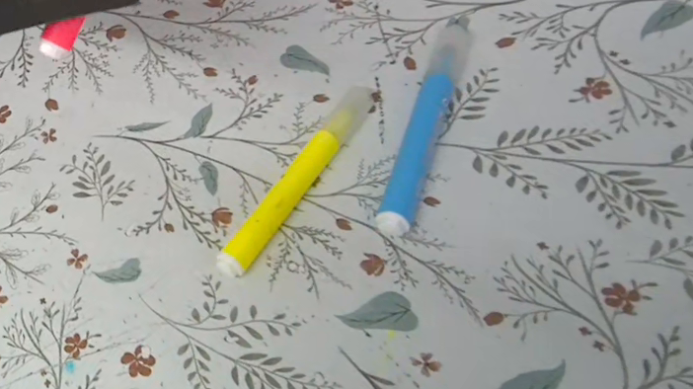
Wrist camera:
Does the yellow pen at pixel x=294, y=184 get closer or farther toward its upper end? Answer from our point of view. farther
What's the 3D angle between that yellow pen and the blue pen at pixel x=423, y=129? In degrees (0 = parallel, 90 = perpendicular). 14°
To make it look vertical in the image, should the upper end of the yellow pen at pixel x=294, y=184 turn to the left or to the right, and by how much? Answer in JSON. {"turn": "left", "degrees": 38}
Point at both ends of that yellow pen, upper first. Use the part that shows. x=369, y=88 and x=223, y=274
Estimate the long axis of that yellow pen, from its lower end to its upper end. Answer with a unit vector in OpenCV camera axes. x=0.50, y=-0.70, z=0.50
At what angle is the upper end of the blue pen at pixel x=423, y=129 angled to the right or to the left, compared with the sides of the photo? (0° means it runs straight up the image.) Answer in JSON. {"direction": "right", "degrees": 18}
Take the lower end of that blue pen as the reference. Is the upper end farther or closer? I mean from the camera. farther
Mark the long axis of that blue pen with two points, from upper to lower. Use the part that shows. x=459, y=17 and x=389, y=236
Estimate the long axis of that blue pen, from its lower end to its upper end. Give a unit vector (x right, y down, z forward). x=0.28, y=-0.78, z=0.56
